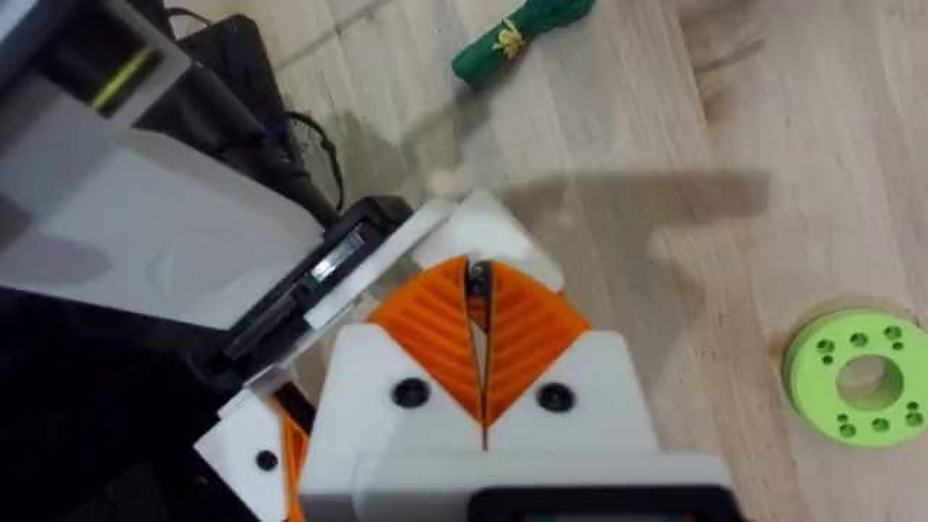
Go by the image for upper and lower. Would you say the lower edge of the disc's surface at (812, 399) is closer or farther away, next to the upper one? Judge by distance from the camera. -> farther away
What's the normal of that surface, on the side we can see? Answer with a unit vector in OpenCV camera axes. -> [-0.21, 0.13, -0.97]
